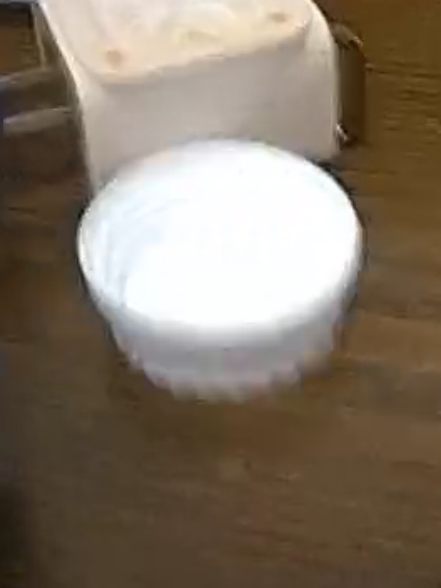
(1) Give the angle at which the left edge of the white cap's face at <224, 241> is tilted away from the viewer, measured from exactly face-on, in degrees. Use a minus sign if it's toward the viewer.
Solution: 4
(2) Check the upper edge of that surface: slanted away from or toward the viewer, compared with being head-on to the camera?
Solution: Away
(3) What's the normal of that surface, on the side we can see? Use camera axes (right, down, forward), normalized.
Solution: x=-0.05, y=-0.65, z=-0.76
